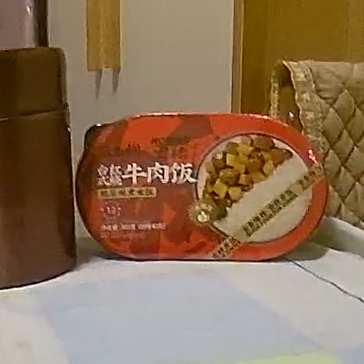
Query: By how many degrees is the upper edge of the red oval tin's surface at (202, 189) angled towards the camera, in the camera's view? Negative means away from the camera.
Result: -7
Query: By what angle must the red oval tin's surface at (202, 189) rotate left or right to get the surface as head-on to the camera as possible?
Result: turn it right by 1 degree
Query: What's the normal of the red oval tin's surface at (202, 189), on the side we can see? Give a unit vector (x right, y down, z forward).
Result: [-0.05, -0.13, -0.99]
